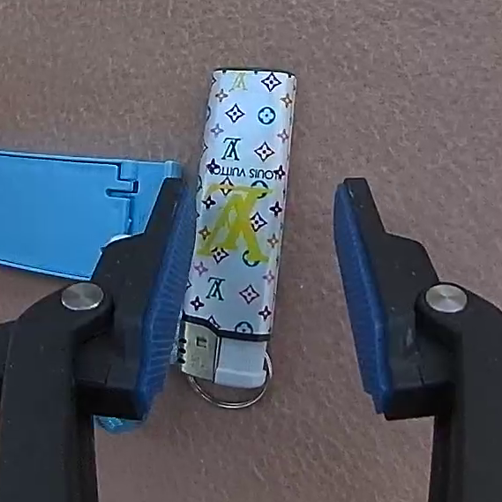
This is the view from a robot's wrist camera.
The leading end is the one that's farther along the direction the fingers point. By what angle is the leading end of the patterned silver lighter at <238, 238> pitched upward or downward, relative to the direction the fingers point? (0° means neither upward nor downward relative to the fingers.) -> up by 58°
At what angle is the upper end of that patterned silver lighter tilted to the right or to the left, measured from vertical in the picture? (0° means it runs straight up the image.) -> right by 6°
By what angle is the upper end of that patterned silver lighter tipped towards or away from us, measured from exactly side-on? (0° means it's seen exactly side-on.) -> towards by 3°
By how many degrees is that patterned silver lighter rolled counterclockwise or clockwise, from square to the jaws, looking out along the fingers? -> CW by 6°
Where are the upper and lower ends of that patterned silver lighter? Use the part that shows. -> <256, 68> and <221, 406>
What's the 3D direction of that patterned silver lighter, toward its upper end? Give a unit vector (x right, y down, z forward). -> x=0.10, y=-0.99, z=-0.07
